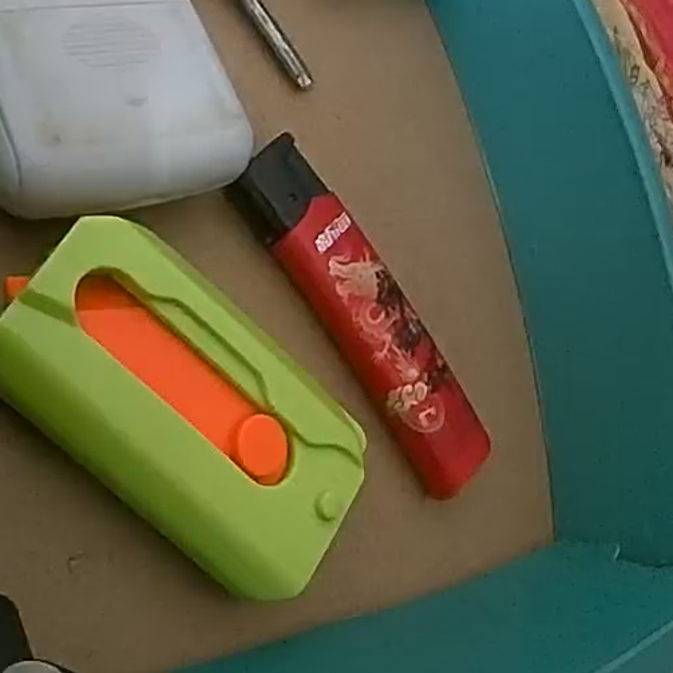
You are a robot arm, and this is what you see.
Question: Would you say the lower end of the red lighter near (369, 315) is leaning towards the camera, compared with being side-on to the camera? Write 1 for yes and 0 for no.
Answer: 0

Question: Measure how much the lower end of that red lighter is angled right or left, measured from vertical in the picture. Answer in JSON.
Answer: {"direction": "right", "degrees": 33}

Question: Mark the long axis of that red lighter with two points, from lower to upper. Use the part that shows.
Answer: (467, 485) and (255, 153)

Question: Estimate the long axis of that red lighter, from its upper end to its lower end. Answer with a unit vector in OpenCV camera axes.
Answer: (0.56, 0.81, 0.17)

